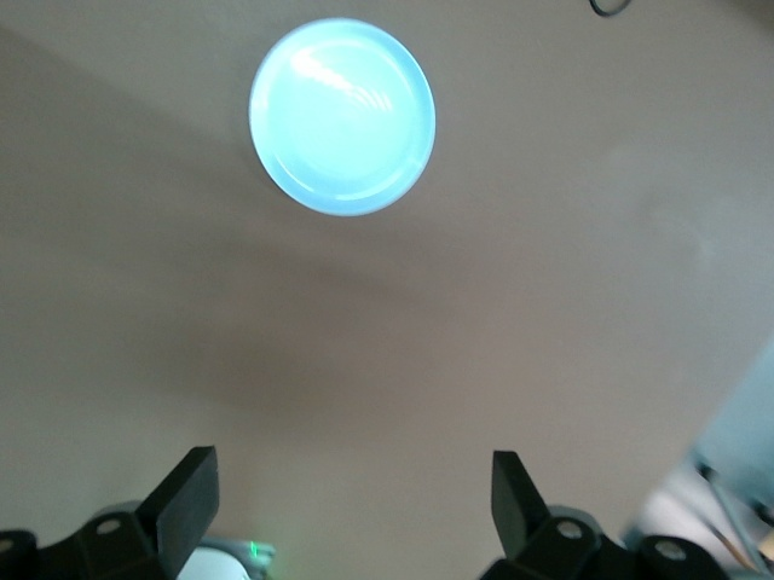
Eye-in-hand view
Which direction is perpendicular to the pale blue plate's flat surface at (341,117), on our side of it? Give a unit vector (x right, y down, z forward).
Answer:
x=0.17, y=0.37, z=-0.91
